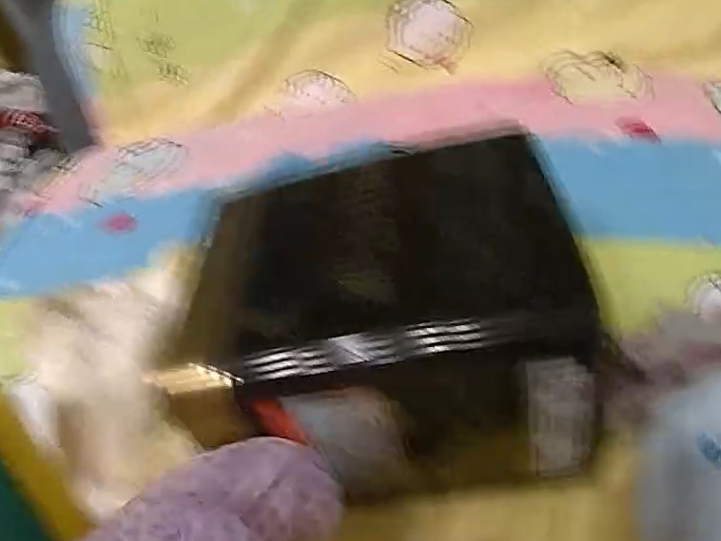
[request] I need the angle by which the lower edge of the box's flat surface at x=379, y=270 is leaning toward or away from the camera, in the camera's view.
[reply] toward by 49°
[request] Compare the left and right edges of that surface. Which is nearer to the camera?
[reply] right
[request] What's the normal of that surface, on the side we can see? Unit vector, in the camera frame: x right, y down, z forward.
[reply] [-0.28, -0.72, -0.63]
